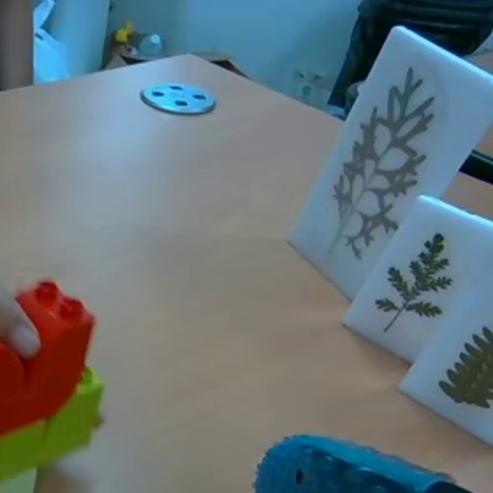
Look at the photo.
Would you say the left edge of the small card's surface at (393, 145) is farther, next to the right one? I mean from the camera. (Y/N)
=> Y
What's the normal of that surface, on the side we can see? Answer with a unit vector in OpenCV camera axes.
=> (-0.74, -0.03, -0.67)
